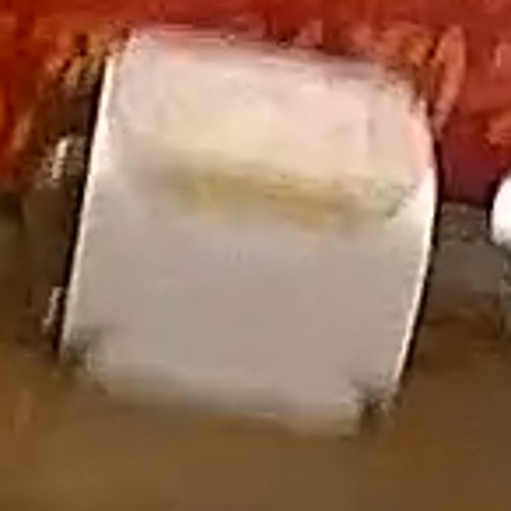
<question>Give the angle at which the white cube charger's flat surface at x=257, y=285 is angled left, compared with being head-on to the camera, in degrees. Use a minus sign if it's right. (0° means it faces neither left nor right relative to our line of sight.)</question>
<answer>0</answer>
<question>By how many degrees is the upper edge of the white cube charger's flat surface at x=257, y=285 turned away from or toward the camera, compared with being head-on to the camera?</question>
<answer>toward by 23 deg</answer>
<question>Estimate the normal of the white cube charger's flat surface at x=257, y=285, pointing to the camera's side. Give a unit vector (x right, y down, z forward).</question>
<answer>[0.00, 0.38, -0.92]</answer>
